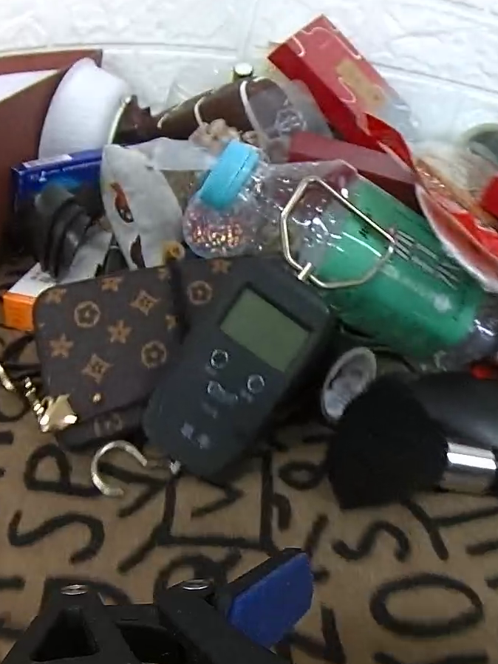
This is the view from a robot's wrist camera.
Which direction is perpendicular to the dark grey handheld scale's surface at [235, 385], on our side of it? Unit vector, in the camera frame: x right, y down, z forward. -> (0.02, -0.02, -1.00)
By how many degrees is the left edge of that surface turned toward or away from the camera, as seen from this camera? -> 0°.
